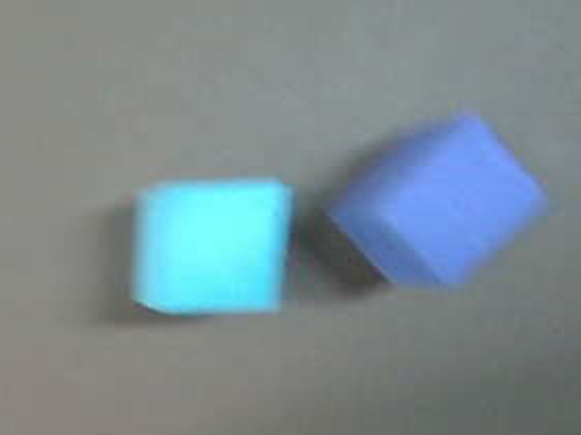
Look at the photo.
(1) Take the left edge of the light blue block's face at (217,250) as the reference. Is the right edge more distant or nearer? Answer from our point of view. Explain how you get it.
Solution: Normal (right, down, forward): (0.33, -0.02, -0.94)
Result: more distant
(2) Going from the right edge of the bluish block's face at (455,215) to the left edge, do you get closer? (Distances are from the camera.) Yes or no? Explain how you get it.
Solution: Normal (right, down, forward): (0.34, -0.03, -0.94)
Result: yes
